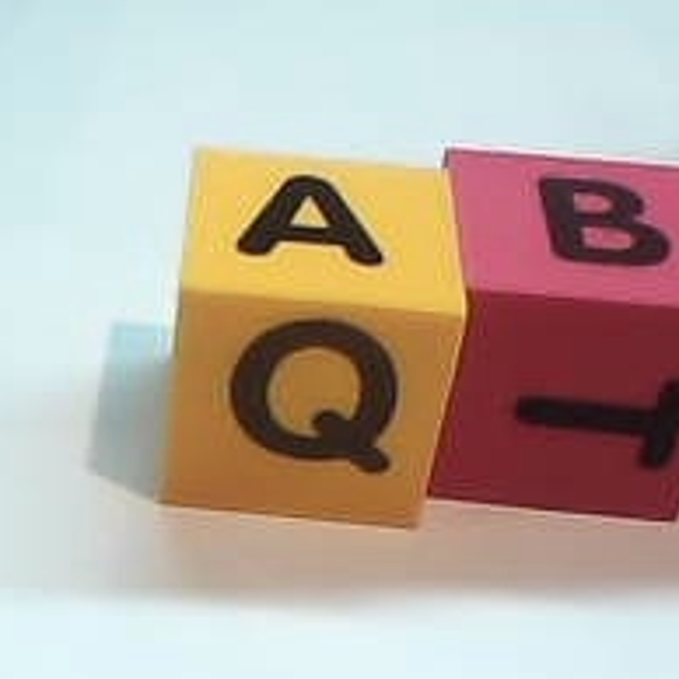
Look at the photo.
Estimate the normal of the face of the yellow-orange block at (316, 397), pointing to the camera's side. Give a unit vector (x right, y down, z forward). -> [0.02, 0.59, -0.81]
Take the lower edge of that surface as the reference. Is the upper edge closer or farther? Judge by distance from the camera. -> closer
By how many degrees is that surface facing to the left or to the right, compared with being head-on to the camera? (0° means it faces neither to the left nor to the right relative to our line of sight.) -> to the right by 1 degree
